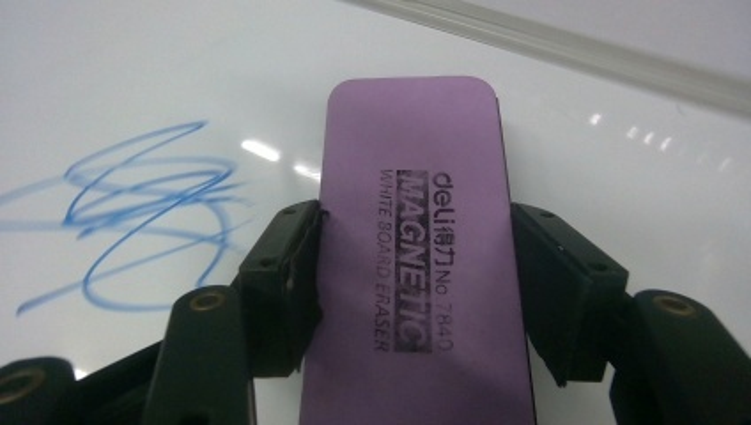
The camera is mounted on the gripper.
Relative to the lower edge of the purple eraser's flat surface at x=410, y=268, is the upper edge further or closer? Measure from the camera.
Further.
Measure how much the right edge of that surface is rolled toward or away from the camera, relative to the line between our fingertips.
Toward by 5 degrees.
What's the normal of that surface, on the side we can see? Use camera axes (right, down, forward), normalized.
[-0.07, -0.33, -0.94]
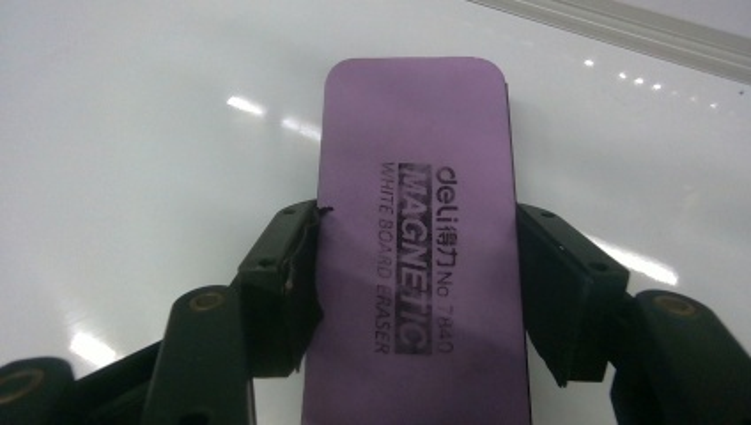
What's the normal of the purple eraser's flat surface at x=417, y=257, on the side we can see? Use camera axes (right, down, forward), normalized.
[-0.06, -0.21, -0.97]
